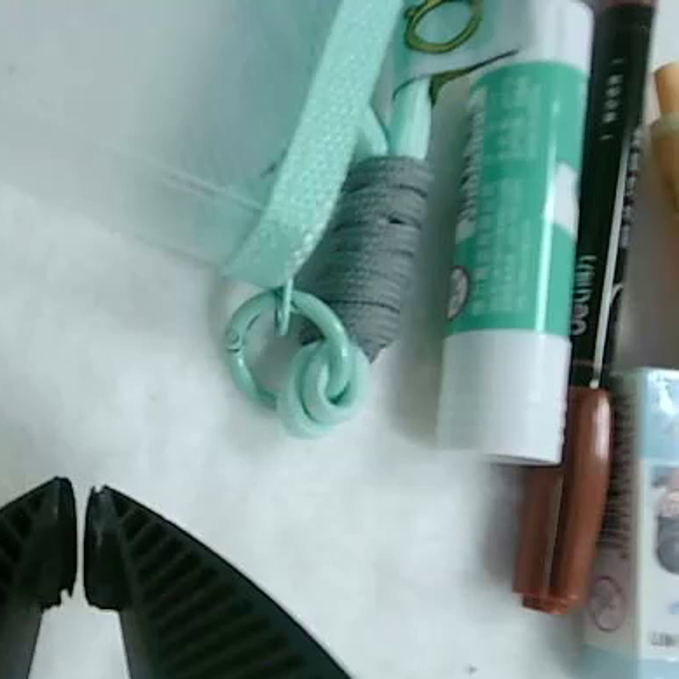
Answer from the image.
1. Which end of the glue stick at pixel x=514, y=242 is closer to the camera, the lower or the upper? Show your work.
Ends: upper x=538, y=0; lower x=491, y=458
Axis, lower to upper (right, down, forward): (0.10, -0.98, 0.17)
Result: Lower.
